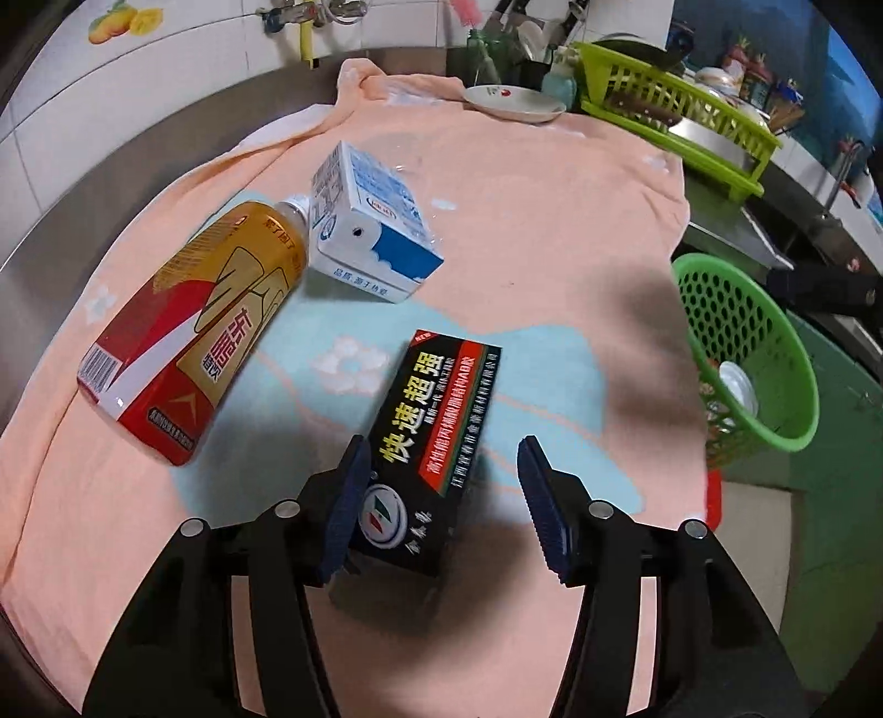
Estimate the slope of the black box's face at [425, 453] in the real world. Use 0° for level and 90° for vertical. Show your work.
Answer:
Normal (right, down, forward): [0.02, -0.55, -0.84]
Up: [0.04, -0.55, -0.83]
Result: 2 degrees
